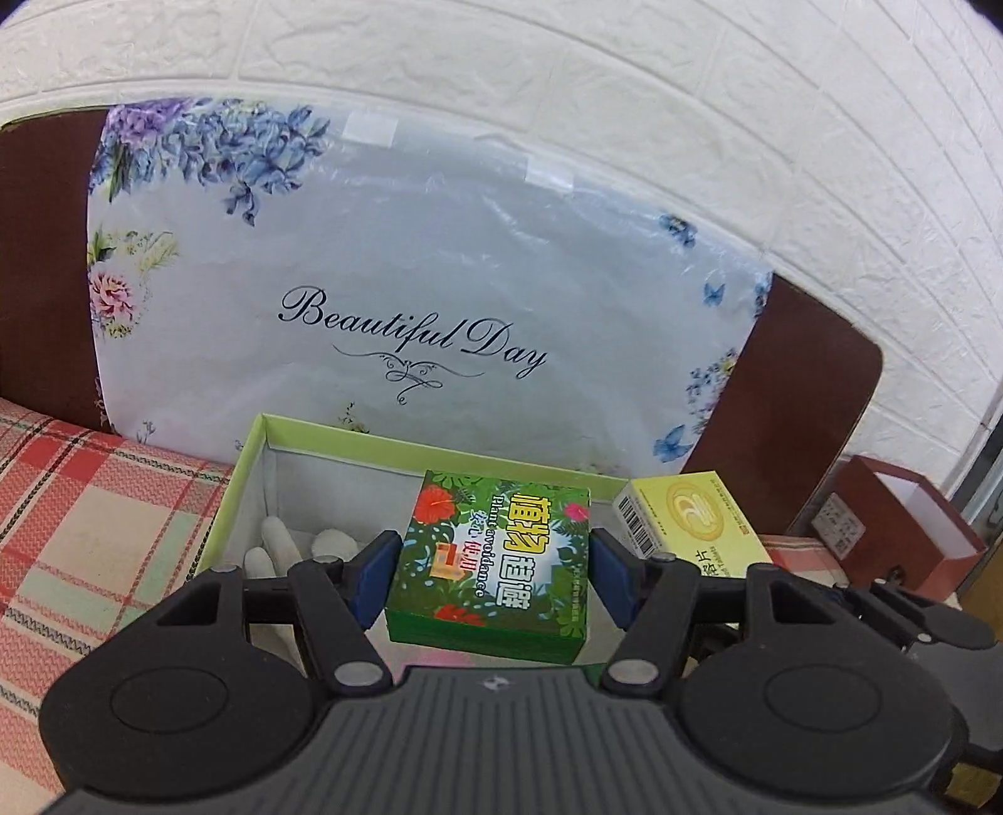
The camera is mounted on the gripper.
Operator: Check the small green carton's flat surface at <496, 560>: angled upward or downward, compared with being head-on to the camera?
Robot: upward
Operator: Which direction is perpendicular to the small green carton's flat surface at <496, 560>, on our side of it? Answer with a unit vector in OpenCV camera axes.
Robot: [0.07, -0.75, -0.66]
